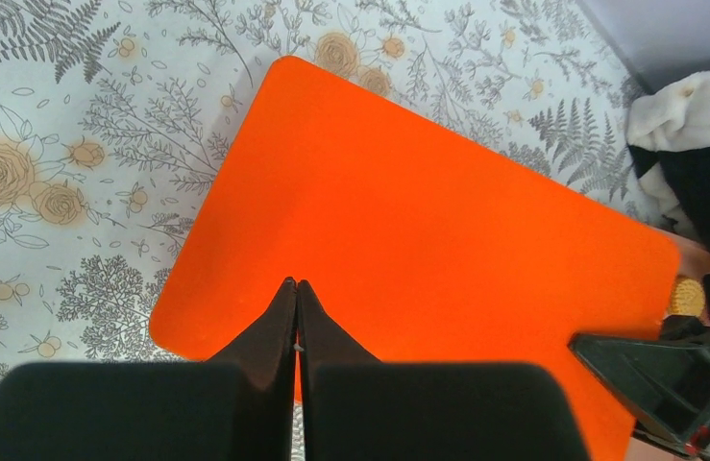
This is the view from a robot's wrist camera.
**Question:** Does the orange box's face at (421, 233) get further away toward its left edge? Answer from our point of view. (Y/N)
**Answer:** N

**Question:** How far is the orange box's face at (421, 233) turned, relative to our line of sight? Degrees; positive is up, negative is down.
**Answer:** 5

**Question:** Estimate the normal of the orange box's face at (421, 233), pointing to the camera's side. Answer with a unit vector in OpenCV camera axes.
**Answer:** [0.23, -0.09, -0.97]

